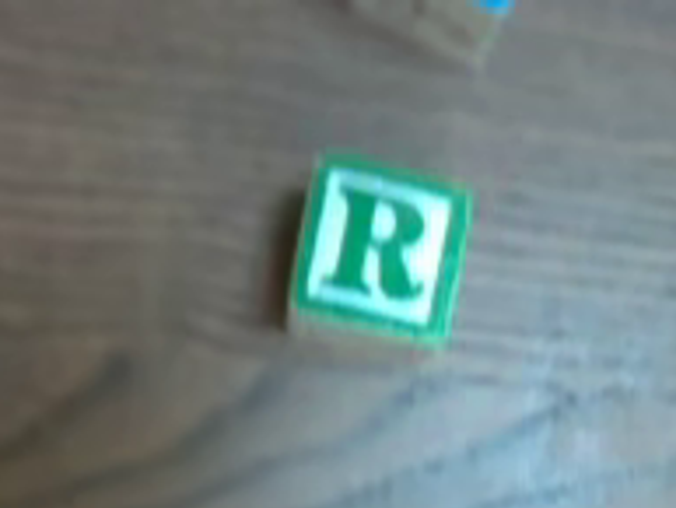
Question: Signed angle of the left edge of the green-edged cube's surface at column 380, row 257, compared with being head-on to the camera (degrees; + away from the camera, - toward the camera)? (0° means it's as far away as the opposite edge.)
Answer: -5

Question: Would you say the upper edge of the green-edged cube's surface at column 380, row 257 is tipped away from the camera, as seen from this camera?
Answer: Yes.

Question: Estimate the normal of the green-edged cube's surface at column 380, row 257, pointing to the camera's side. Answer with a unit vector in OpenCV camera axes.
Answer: [0.05, -0.20, -0.98]

